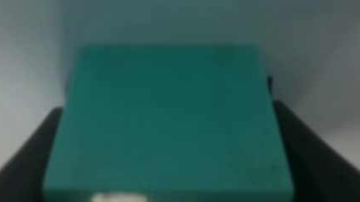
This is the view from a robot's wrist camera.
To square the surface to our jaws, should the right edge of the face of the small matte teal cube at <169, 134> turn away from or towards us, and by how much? turn it 2 deg away from us
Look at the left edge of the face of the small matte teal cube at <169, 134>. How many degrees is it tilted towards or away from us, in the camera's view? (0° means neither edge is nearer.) 1 deg towards
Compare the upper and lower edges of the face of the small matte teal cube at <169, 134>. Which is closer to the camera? lower
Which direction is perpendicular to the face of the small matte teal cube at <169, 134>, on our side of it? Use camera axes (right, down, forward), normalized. (0.03, -0.68, -0.73)
